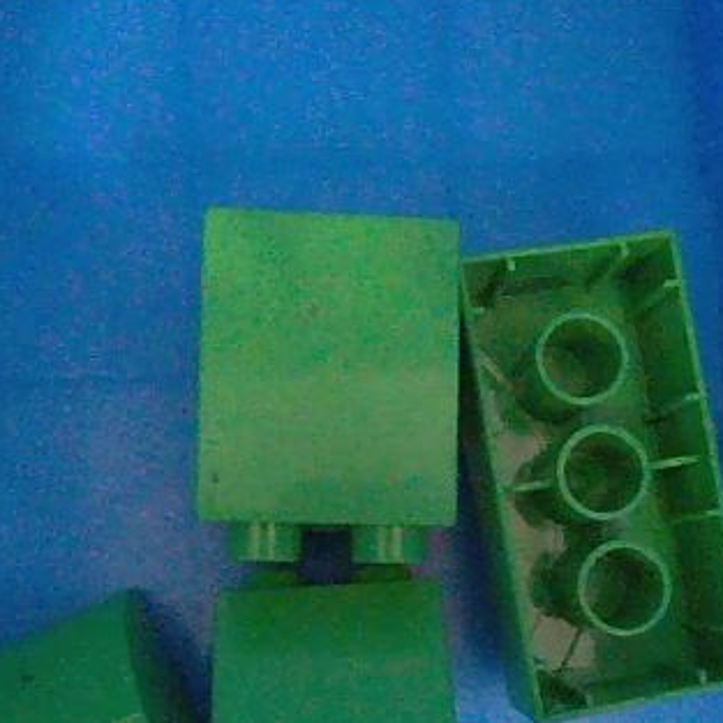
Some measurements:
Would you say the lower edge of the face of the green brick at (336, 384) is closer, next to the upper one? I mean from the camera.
Yes
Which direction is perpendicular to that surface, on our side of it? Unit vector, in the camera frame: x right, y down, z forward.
(0.02, -0.23, -0.97)
